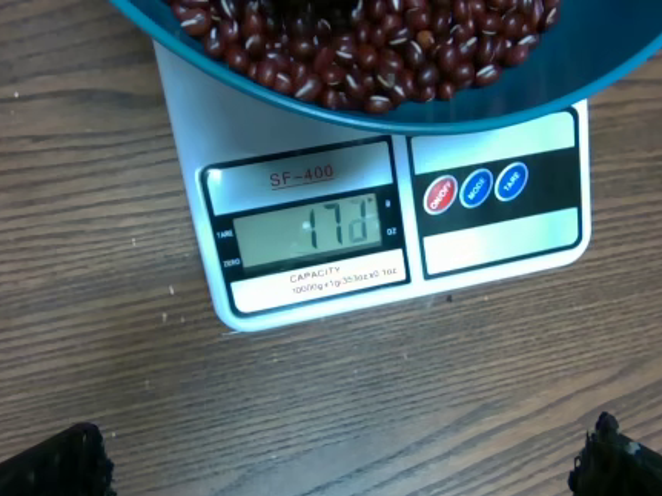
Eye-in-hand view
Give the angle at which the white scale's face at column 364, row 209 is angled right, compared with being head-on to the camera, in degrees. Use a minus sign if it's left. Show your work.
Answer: Normal (right, down, forward): (0.13, 0.16, -0.98)
Result: 11
